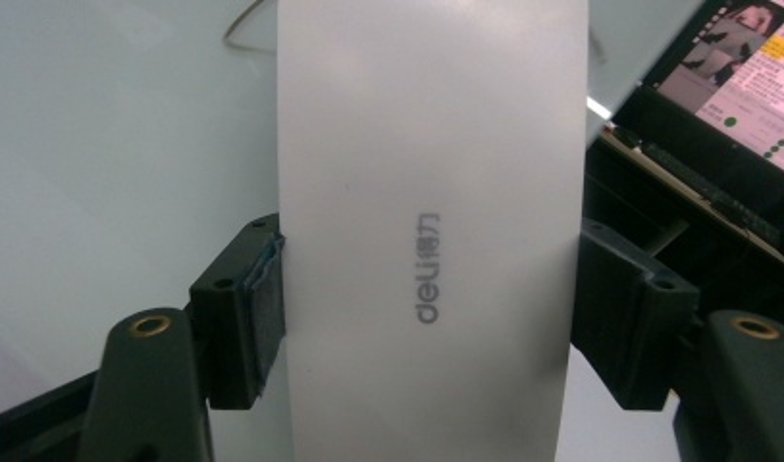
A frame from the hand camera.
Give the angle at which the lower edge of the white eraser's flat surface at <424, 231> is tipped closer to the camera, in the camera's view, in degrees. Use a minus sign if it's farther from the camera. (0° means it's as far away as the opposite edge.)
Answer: -3
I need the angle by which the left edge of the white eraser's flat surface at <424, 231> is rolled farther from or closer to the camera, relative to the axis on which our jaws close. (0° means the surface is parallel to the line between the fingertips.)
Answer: 1° farther
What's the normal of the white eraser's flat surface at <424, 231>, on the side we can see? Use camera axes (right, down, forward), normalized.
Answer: x=-0.01, y=0.06, z=-1.00
